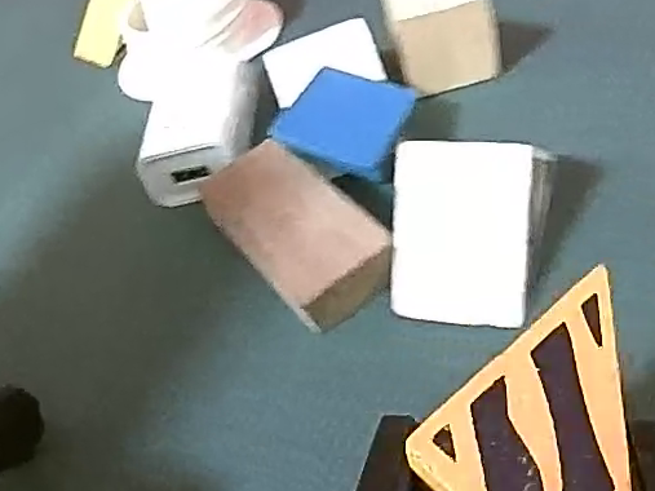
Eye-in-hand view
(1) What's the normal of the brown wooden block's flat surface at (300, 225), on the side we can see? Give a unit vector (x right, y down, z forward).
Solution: x=-0.33, y=-0.60, z=-0.73
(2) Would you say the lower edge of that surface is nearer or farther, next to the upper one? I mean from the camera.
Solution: nearer
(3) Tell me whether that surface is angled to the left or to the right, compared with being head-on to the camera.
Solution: left
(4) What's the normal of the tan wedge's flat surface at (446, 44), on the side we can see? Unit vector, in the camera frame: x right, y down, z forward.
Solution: x=0.15, y=0.67, z=-0.72
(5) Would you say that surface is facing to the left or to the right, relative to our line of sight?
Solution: right
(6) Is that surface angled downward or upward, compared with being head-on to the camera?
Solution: down
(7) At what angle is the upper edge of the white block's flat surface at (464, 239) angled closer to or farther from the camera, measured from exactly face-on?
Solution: 3° farther
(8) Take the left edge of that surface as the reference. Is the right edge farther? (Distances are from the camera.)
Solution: no
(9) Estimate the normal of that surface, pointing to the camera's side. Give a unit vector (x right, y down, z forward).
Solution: x=-0.38, y=-0.04, z=-0.92
